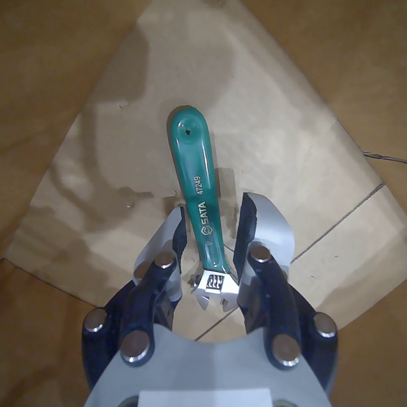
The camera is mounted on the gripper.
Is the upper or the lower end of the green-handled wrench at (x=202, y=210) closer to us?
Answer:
upper
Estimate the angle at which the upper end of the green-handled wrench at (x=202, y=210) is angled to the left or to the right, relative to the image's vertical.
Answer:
left by 11 deg
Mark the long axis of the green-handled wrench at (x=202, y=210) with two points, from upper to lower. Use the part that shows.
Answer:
(x=182, y=107) and (x=222, y=311)
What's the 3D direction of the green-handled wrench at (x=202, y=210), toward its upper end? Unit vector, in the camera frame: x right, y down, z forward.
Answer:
[-0.18, -0.91, -0.36]
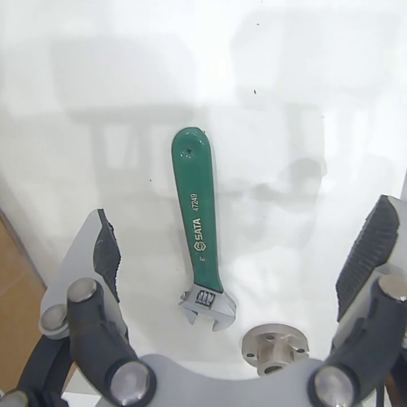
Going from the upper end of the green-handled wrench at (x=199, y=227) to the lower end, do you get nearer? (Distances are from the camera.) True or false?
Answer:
false
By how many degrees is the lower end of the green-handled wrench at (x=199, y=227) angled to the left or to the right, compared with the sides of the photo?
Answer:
right by 6 deg
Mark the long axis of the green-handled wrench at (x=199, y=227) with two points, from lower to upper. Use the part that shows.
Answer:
(x=210, y=332) and (x=188, y=127)
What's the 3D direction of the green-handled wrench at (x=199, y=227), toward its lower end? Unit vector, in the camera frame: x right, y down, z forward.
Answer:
[0.08, 0.86, 0.50]
